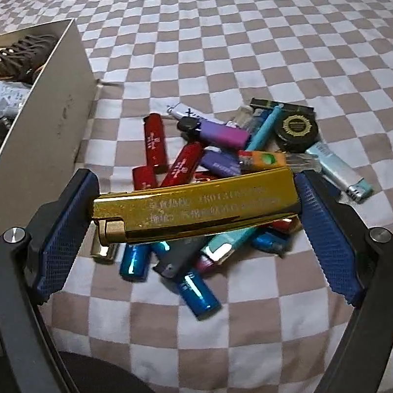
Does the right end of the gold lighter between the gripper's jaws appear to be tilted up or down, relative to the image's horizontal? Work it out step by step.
Ends: right (296, 185); left (92, 227)
Result: up
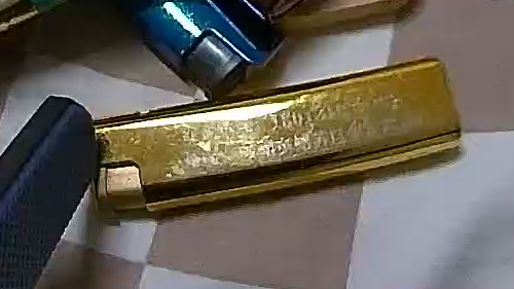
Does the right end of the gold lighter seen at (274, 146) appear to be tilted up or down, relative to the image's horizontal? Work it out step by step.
Ends: right (456, 103); left (91, 176)
Result: up
